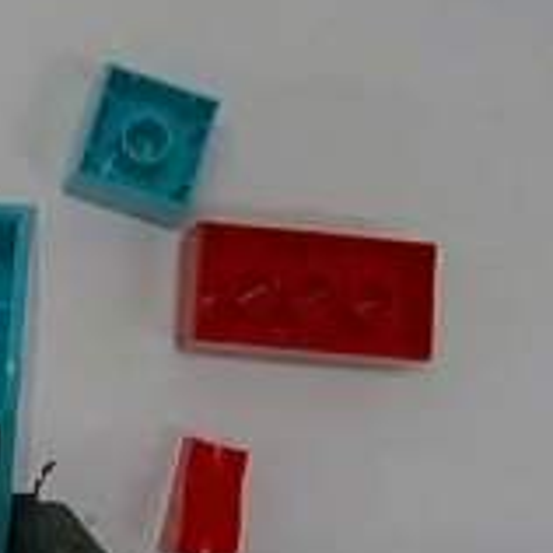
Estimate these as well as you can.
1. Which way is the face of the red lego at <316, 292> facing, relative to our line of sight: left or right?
right
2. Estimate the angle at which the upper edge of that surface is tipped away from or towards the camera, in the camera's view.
5° away
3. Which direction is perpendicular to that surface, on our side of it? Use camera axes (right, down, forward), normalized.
[0.32, -0.09, -0.94]
